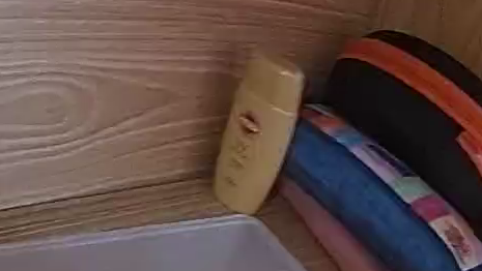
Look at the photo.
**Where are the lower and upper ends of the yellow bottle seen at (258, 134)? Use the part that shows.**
(234, 210) and (278, 58)

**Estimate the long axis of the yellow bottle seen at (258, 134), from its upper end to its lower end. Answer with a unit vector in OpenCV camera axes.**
[-0.28, 0.89, 0.36]

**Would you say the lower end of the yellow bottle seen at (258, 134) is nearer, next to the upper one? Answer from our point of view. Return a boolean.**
False

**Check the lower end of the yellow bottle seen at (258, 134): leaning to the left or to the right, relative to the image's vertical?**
To the left

